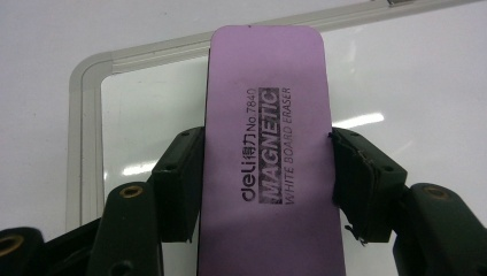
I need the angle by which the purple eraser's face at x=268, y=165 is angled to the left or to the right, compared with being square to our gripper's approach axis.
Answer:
0 degrees
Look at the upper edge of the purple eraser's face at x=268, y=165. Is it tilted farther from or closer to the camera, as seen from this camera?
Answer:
Farther
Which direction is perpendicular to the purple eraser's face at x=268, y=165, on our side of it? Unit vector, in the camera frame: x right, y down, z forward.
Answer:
[-0.01, -0.29, -0.96]
